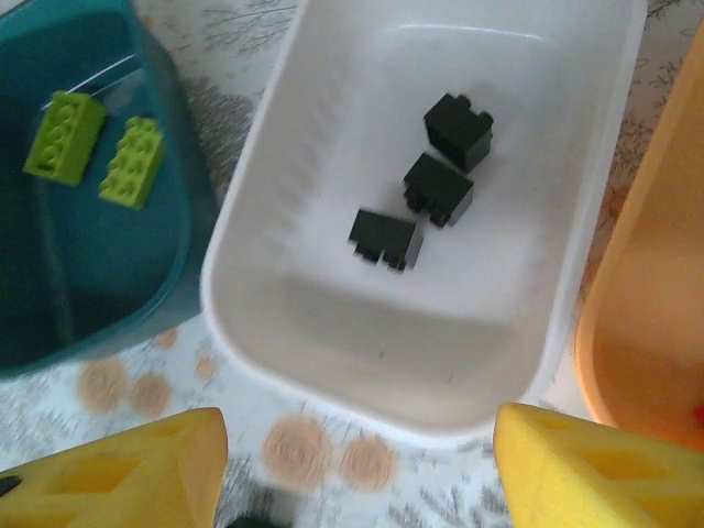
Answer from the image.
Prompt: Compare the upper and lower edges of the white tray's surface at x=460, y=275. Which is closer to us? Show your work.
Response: Normal (right, down, forward): (-0.26, -0.19, -0.95)
Result: The lower edge.

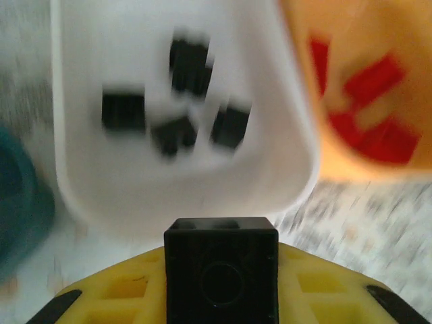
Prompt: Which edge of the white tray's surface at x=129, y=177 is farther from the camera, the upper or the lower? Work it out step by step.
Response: Normal (right, down, forward): (0.19, -0.29, -0.94)
Result: The upper edge.

